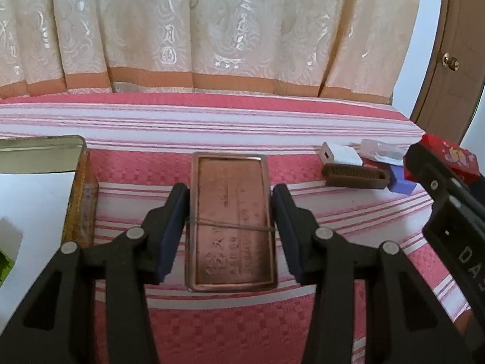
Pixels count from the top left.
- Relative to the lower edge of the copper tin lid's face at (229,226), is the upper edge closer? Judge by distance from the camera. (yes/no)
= No.
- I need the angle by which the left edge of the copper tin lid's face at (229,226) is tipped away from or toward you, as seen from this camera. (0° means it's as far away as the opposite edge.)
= Toward by 4 degrees.
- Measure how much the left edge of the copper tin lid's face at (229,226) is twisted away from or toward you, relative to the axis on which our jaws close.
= Toward by 3 degrees.
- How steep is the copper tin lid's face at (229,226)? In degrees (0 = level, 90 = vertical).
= 20 degrees.
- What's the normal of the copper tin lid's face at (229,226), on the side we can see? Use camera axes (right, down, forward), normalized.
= (0.12, -0.43, -0.90)
